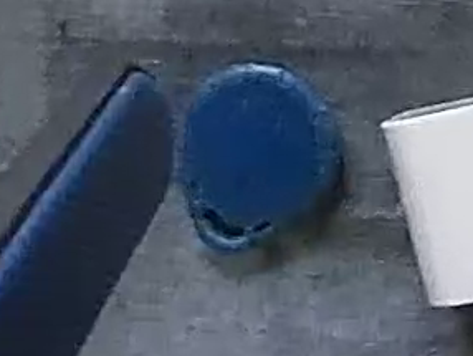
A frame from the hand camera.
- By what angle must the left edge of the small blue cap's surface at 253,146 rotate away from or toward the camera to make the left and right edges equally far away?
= turn it toward the camera by 18°
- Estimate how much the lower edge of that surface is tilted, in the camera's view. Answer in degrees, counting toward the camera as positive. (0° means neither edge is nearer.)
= -2
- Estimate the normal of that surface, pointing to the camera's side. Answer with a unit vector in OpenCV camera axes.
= [-0.32, 0.06, -0.95]
